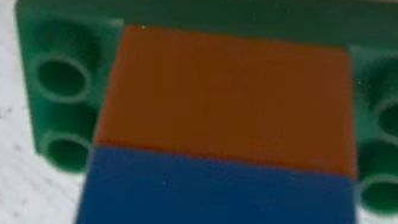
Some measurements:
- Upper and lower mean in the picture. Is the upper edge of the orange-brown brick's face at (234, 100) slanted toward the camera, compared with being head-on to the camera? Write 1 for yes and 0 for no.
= 0
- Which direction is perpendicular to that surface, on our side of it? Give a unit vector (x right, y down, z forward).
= x=0.01, y=-0.65, z=-0.76
